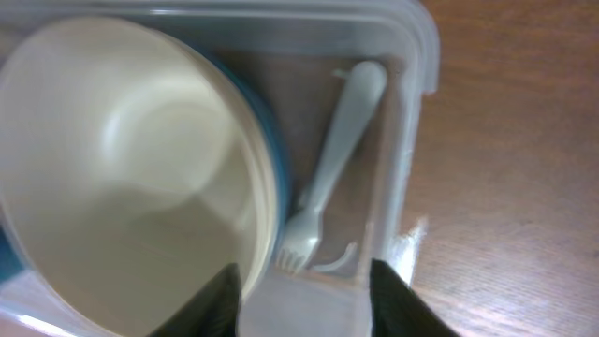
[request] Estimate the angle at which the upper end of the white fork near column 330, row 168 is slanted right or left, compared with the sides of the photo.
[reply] 22 deg right.
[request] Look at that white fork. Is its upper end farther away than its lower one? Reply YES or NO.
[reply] NO
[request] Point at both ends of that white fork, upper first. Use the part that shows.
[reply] column 373, row 61 and column 287, row 271
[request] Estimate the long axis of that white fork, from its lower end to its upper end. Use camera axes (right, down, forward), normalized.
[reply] x=0.33, y=-0.88, z=-0.33
